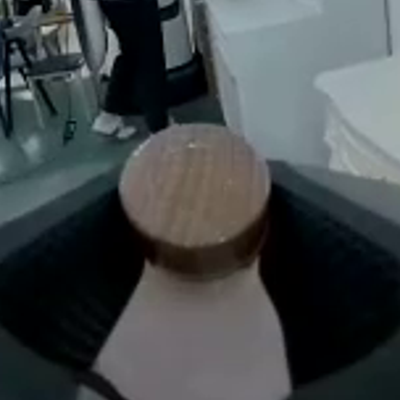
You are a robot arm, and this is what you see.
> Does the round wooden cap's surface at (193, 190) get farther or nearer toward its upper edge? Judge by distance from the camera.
farther
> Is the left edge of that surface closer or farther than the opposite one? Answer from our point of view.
farther
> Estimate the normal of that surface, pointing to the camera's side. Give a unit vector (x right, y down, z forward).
x=-0.13, y=-0.18, z=-0.98
